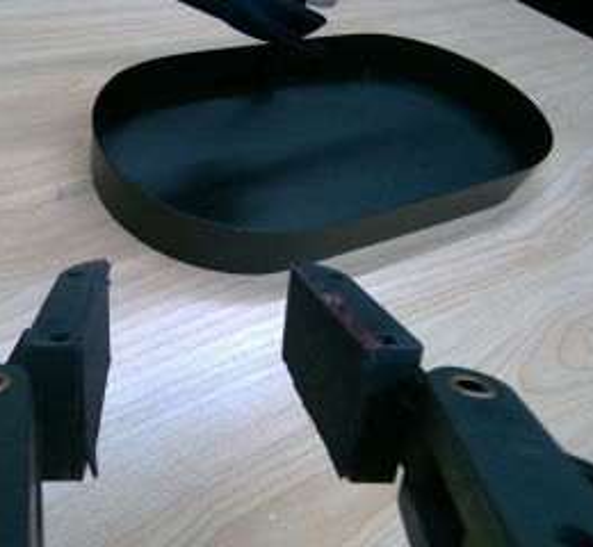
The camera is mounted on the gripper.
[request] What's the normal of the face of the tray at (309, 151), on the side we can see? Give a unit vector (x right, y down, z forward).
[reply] (0.34, -0.62, -0.71)
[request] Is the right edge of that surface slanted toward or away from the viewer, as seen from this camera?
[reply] away
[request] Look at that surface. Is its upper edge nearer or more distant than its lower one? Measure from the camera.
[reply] more distant
